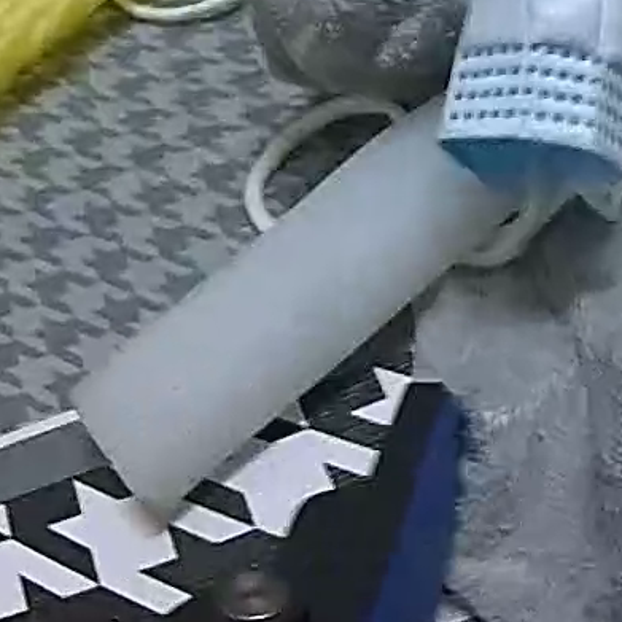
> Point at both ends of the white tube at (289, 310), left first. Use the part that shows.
(108, 470) and (475, 151)
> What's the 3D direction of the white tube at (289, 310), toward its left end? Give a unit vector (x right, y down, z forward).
[-0.75, 0.65, -0.09]
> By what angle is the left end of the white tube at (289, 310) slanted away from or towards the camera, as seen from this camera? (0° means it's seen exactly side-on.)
4° towards
